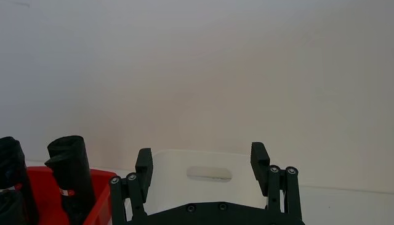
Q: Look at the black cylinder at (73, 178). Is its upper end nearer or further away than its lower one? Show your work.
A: Ends: upper (64, 136); lower (83, 223)
Axis, lower to upper (right, down, forward): x=-0.02, y=-0.90, z=-0.43
Result: nearer
